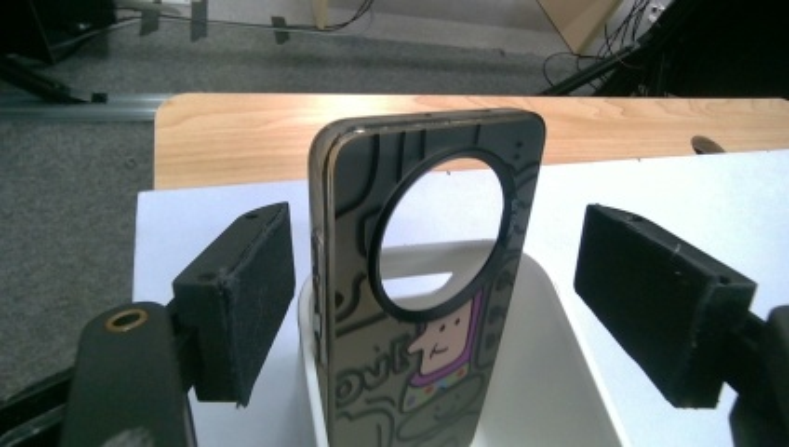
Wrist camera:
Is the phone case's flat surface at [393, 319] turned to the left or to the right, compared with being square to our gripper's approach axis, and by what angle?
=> 34° right
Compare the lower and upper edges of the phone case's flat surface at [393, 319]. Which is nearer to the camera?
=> upper
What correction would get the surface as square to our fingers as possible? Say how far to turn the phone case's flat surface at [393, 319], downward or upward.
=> turn it 11° up
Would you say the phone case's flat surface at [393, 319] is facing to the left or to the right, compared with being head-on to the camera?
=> right
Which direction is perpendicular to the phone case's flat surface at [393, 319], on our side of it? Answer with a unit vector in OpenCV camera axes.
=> (0.55, 0.39, -0.74)
